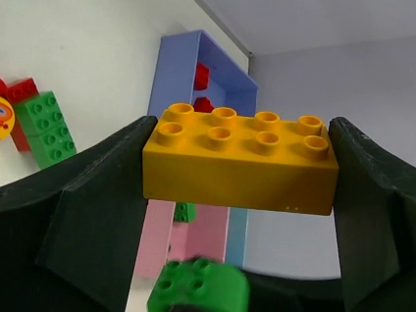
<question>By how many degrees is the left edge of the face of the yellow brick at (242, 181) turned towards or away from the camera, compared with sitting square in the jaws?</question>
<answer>away by 2°</answer>
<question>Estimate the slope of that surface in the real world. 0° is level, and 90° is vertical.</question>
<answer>73°</answer>
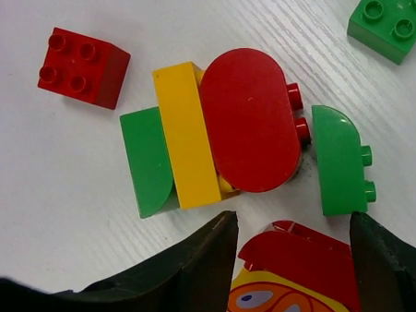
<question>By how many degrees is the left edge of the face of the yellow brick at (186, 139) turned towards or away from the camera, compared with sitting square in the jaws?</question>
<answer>away by 4°</answer>
